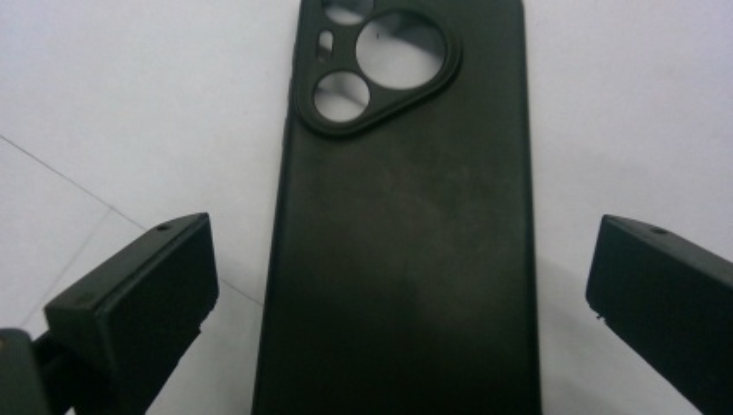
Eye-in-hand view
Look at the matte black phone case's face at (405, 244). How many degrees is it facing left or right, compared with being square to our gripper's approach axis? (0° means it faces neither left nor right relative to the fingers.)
left by 3 deg
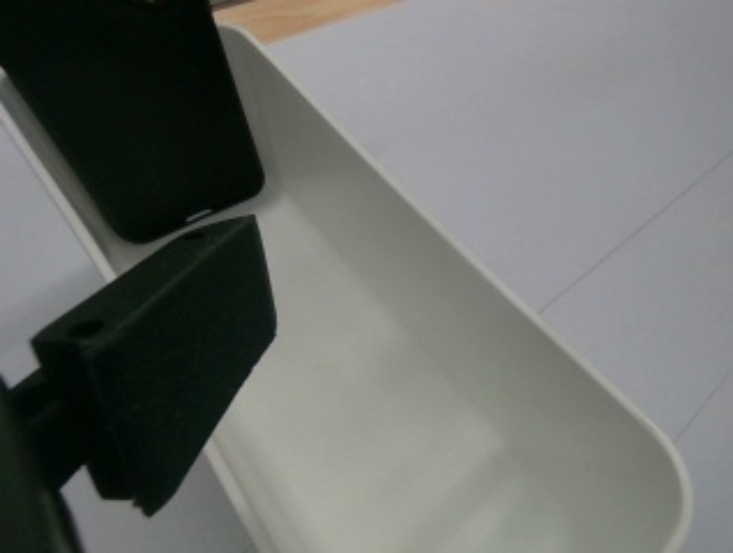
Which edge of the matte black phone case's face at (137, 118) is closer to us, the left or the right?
left
